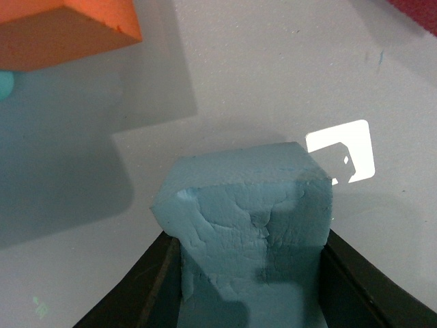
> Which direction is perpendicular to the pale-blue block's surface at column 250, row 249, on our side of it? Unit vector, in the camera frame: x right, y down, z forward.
[-0.06, 0.24, -0.97]
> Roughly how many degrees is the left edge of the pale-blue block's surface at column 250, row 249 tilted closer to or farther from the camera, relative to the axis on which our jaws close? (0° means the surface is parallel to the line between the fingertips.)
Farther from the camera by 4°
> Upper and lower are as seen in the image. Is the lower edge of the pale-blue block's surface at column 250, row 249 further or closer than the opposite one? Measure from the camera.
Further
